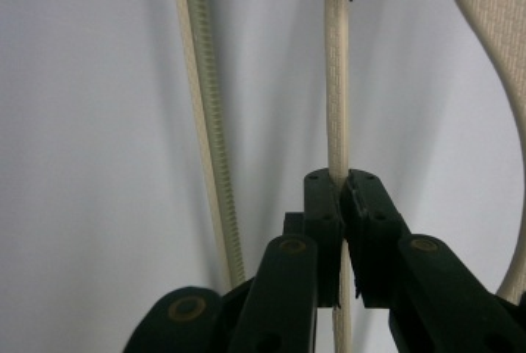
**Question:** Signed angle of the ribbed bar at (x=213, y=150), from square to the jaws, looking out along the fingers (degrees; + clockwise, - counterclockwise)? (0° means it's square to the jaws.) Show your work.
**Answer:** Ends: upper (x=190, y=0); lower (x=235, y=287)
Axis, lower to upper (right, down, forward): x=-0.12, y=-0.97, z=-0.22
Fingers: x=0.14, y=-0.31, z=0.94
Result: -5

